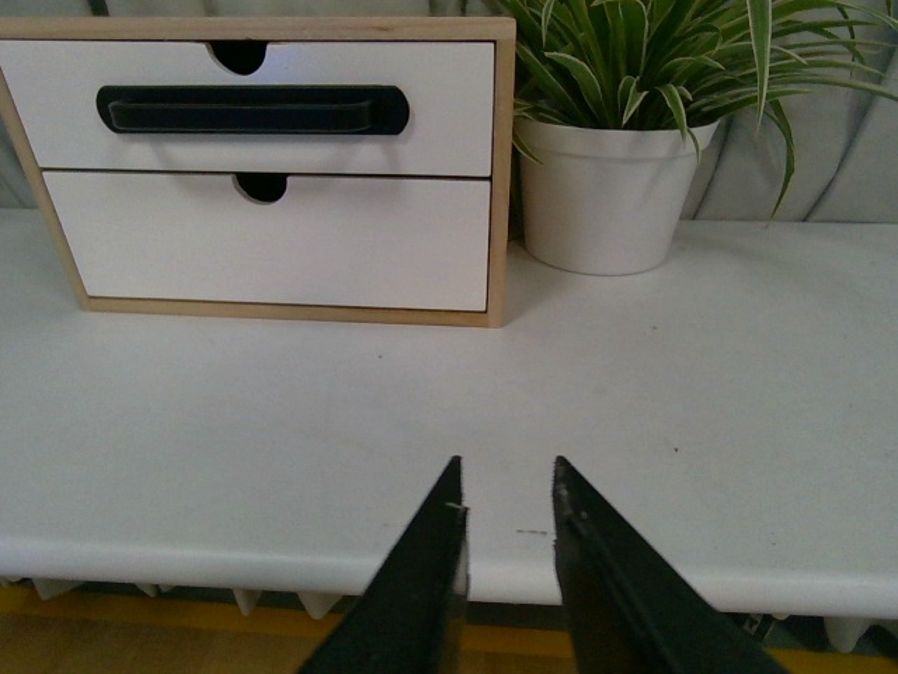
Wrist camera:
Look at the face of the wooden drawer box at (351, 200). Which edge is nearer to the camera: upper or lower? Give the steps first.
Normal (right, down, forward): [-0.07, 0.55, -0.84]
Result: upper
